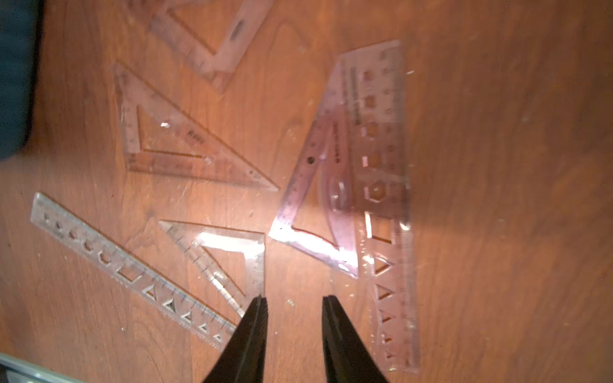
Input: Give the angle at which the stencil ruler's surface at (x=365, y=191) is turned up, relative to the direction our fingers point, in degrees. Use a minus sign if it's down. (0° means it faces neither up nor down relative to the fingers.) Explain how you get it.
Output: Normal (right, down, forward): [-0.12, 0.25, -0.96]
Fingers: [-0.02, -0.45, 0.89]
Result: 12
